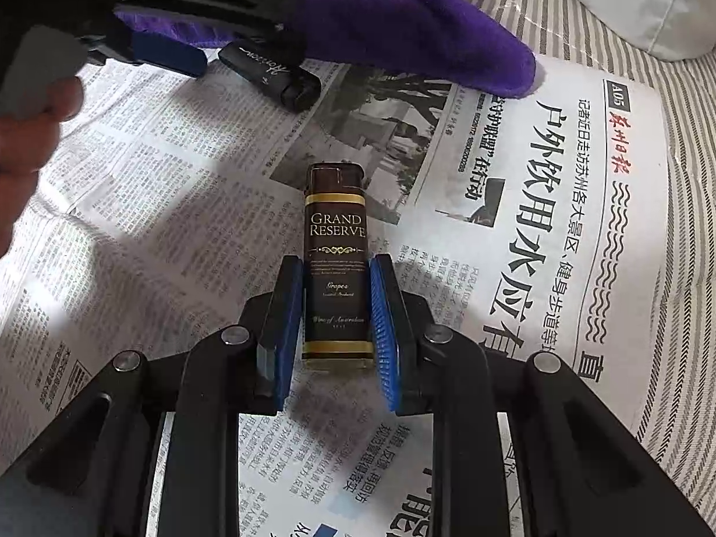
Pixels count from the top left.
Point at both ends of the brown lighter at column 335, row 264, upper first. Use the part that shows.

column 337, row 162 and column 333, row 365

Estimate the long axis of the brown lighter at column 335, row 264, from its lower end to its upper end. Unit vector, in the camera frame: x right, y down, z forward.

(-0.01, -0.95, 0.30)

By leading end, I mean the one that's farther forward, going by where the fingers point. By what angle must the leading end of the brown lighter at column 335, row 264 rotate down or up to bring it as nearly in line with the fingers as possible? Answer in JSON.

{"turn": "down", "degrees": 43}

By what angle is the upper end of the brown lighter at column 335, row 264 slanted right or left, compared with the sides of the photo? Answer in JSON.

{"direction": "right", "degrees": 1}

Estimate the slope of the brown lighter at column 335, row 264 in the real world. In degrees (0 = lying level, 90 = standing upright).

4 degrees

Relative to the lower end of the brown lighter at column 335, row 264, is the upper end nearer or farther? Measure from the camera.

Farther

